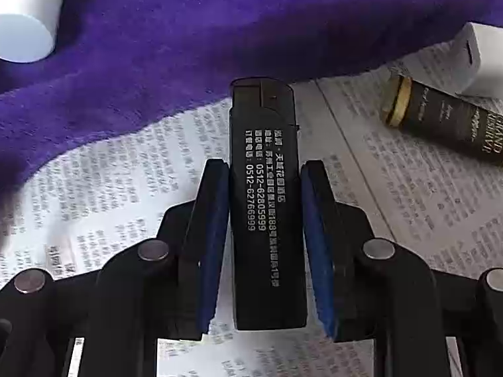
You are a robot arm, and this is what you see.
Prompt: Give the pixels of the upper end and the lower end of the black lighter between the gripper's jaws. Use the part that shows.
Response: (x=265, y=77) and (x=269, y=330)

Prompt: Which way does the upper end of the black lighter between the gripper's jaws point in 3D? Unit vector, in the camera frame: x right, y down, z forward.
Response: x=0.00, y=-0.97, z=0.24

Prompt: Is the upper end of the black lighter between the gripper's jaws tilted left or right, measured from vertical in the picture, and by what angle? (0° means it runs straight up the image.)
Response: Left by 1 deg.

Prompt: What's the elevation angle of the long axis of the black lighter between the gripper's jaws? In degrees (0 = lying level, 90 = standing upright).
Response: 0 deg.

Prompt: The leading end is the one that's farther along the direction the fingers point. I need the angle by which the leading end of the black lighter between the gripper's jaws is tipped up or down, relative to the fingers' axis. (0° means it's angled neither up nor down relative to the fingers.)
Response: Up by 44 deg.

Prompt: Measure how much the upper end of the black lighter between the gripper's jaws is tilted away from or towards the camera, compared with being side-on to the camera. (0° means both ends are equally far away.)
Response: Away by 12 deg.

